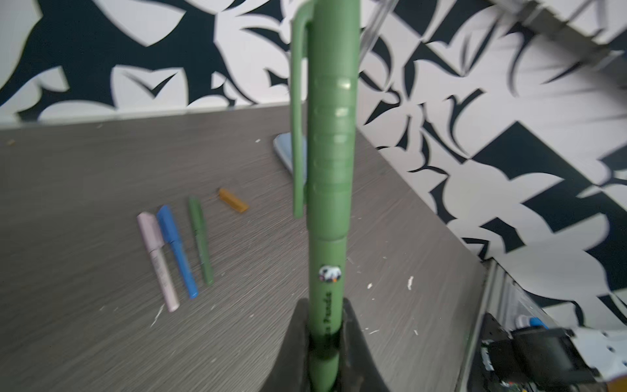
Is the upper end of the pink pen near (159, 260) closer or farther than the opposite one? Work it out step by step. Ends: upper (143, 211); lower (174, 310)
Axis, lower to upper (right, down, forward): (-0.52, -0.80, 0.30)
Result: Farther.
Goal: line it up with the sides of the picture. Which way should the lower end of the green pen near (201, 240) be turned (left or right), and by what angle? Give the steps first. Ends: lower (210, 285); upper (192, 196)
Result: Turn it left by 11 degrees.
